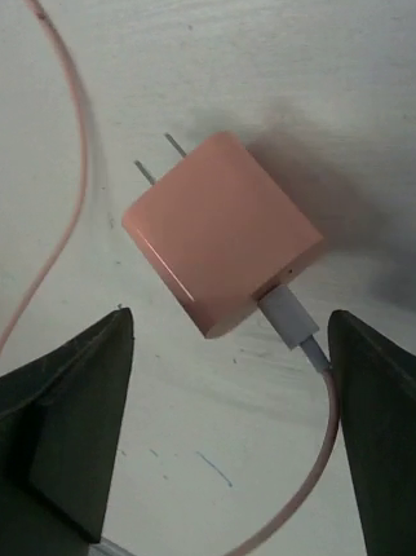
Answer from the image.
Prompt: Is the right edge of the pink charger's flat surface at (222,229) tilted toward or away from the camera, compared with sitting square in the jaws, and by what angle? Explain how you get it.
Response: Normal (right, down, forward): (-0.18, -0.06, -0.98)
Line between the fingertips: (1.00, 0.00, -0.06)
Result: 7° toward the camera

